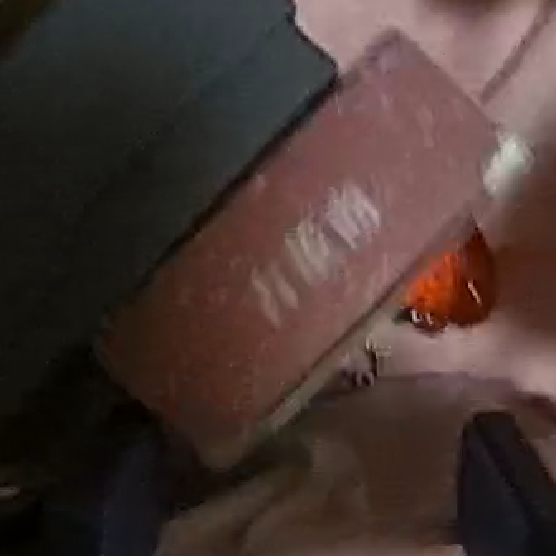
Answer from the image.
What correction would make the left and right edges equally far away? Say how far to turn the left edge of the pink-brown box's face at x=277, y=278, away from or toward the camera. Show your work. Normal (right, down, forward): [-0.06, 0.06, -1.00]
Result: turn it 3 degrees toward the camera
